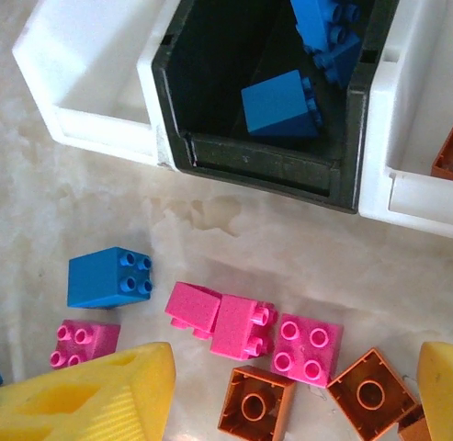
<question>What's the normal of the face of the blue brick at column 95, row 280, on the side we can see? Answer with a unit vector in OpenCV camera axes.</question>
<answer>x=-0.46, y=-0.26, z=-0.85</answer>
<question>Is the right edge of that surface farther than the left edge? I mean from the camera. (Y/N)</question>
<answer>N</answer>
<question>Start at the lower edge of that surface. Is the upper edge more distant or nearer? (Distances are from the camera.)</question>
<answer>more distant</answer>
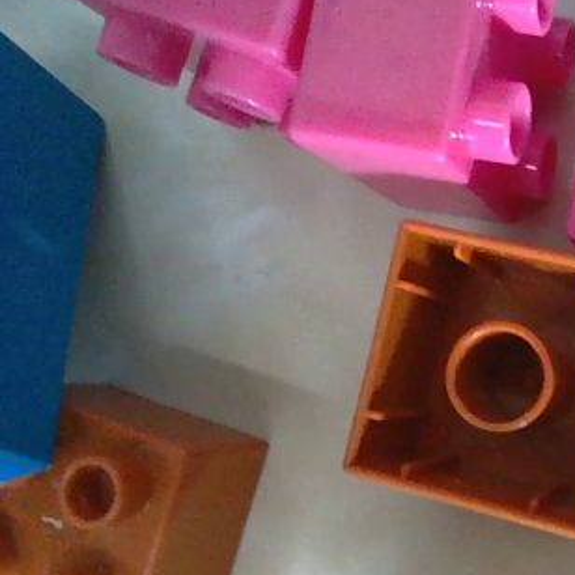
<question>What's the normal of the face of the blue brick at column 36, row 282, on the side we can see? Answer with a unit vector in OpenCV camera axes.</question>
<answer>x=0.85, y=-0.33, z=-0.41</answer>
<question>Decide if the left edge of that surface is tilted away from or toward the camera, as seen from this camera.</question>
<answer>toward</answer>
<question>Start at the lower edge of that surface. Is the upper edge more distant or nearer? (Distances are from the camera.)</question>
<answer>more distant</answer>
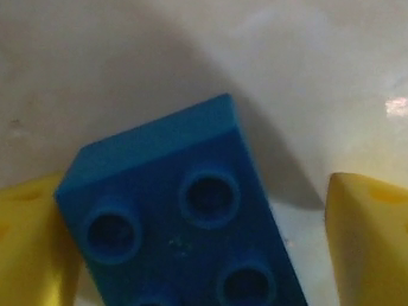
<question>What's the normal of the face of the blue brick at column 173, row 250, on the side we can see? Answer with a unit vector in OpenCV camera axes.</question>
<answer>x=0.01, y=0.37, z=-0.93</answer>
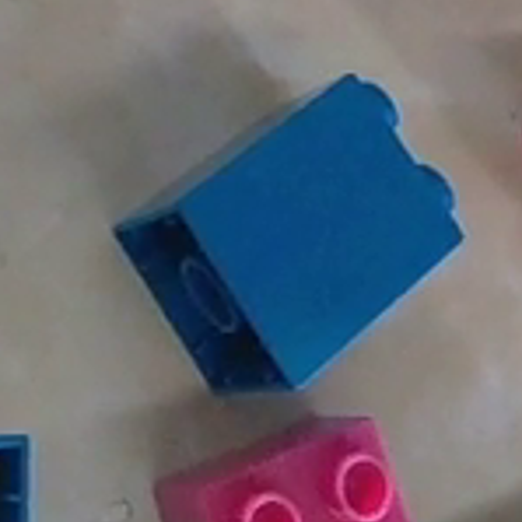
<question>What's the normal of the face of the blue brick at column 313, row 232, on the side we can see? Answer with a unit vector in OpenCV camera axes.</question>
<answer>x=0.40, y=-0.09, z=-0.91</answer>
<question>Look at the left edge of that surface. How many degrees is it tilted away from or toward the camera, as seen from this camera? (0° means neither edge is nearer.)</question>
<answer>toward by 26°</answer>
